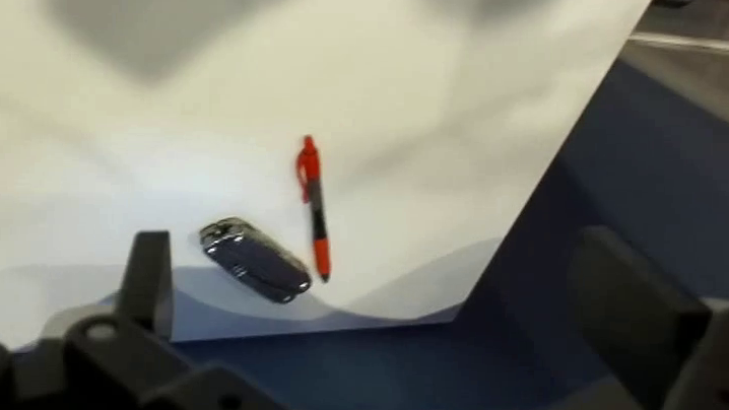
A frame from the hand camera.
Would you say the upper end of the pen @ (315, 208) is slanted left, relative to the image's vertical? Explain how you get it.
Ends: upper (303, 136); lower (326, 281)
Result: Yes
